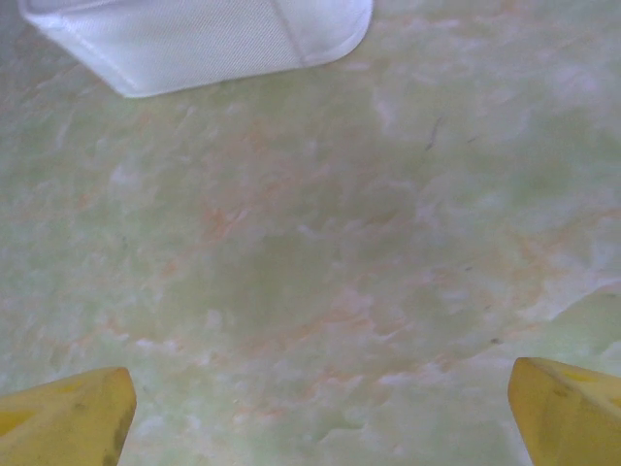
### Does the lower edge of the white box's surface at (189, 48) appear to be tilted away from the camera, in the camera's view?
yes

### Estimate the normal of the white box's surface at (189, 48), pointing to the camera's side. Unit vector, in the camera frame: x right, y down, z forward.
[-0.07, 0.97, -0.25]

